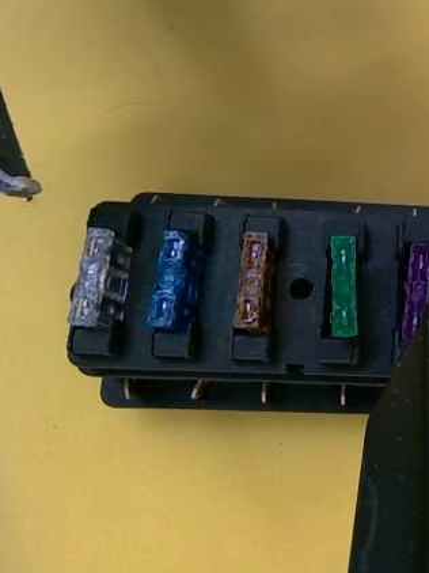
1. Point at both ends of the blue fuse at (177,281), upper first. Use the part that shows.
(183,231) and (172,331)
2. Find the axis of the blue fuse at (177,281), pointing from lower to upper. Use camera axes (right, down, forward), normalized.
x=0.07, y=-0.99, z=0.15
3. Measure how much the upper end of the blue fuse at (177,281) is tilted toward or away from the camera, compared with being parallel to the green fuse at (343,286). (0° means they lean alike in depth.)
toward the camera by 2°
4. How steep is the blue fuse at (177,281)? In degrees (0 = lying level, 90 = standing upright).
2°
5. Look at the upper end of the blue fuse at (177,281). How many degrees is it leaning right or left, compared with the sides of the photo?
right by 6°
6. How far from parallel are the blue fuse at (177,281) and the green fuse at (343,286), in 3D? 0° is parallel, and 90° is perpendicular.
3°
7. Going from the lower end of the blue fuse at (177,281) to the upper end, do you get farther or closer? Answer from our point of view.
farther
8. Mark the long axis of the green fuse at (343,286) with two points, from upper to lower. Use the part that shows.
(342,236) and (344,336)
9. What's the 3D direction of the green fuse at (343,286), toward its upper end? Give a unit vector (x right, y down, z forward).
x=0.02, y=-0.98, z=0.18
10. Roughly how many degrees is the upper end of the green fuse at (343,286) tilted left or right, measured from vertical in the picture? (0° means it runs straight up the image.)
left by 1°
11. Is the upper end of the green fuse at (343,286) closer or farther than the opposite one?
farther
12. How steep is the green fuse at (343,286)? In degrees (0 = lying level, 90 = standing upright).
3°
